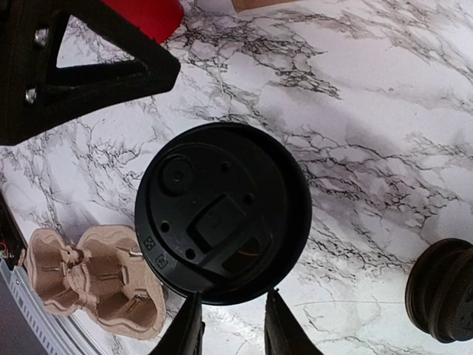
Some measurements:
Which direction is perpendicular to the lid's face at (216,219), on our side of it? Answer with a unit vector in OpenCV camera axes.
[-0.25, -0.20, -0.95]
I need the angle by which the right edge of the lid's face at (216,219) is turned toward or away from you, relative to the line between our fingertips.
15 deg toward me
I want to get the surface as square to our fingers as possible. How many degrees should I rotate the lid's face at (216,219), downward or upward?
turn it 39 deg downward
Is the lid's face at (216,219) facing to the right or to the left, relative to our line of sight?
to the left
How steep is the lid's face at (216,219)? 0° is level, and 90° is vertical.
1 deg
